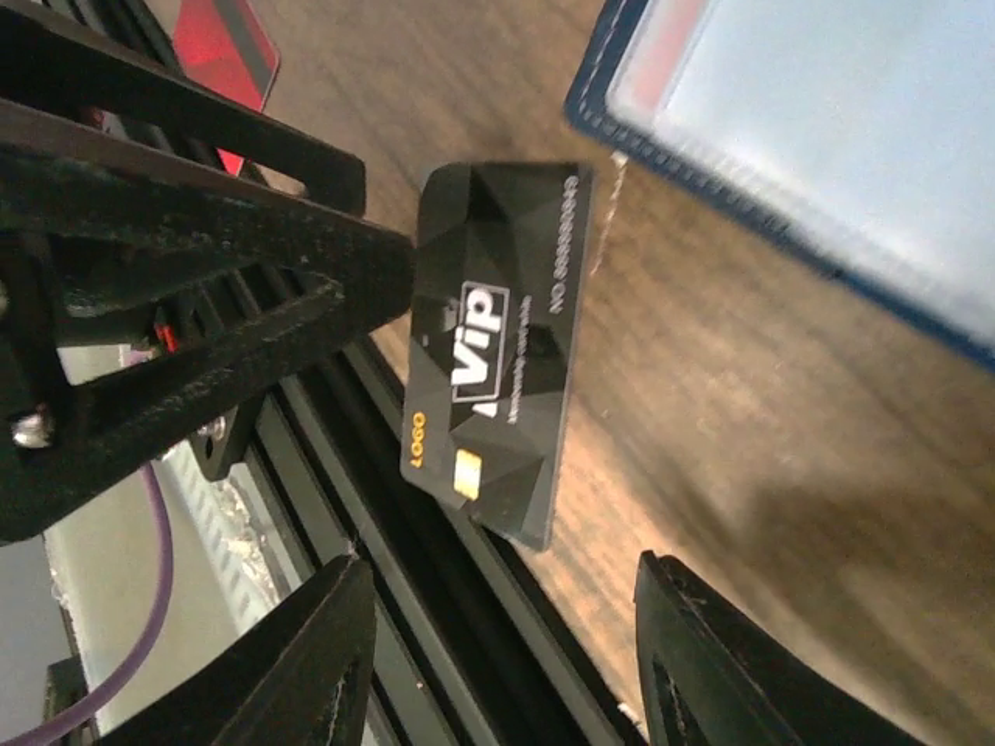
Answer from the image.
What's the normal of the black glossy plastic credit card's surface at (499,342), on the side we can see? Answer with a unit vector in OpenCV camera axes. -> x=-0.70, y=0.10, z=-0.71
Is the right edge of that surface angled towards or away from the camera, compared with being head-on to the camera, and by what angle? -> 44 deg towards
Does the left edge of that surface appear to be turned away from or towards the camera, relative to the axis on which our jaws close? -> away
